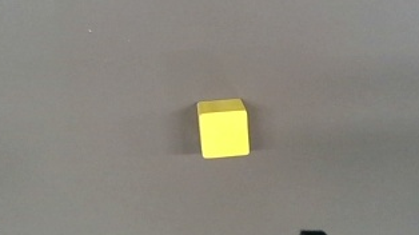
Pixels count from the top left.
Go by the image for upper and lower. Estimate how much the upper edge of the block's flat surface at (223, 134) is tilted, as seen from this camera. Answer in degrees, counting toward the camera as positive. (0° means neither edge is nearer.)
18
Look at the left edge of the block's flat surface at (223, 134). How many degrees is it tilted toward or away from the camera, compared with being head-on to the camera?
Toward by 5 degrees.
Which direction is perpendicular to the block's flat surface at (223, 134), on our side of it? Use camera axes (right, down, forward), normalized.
x=0.06, y=0.27, z=-0.96
